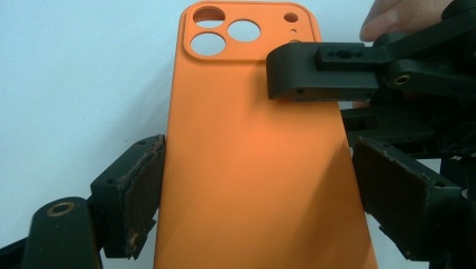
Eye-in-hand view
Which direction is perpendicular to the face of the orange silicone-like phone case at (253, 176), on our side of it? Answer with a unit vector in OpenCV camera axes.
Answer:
[0.04, -0.41, -0.91]
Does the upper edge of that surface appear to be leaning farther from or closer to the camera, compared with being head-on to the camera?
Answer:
Farther.
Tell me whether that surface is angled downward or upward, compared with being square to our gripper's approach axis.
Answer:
Up.
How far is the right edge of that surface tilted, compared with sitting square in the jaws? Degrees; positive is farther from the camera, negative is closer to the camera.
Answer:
2
